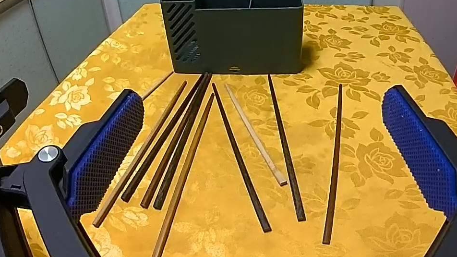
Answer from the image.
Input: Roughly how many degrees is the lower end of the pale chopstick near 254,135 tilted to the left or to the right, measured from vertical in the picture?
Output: Right by 30 degrees.
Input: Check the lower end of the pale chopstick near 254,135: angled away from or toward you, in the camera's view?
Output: Toward.
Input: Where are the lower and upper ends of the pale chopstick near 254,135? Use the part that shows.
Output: 284,186 and 225,84
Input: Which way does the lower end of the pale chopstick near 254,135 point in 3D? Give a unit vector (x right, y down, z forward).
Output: [0.30, 0.66, -0.69]
